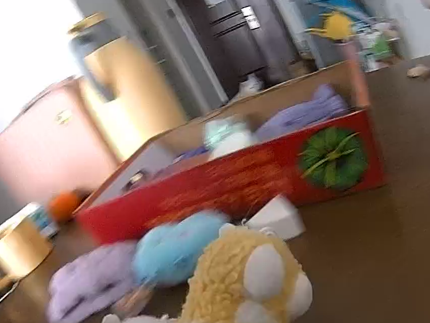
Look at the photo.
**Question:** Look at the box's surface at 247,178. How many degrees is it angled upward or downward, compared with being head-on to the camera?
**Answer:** down by 30 deg

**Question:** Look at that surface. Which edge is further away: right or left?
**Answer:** left

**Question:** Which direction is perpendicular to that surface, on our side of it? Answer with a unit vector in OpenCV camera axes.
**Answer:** x=-0.25, y=0.46, z=-0.85

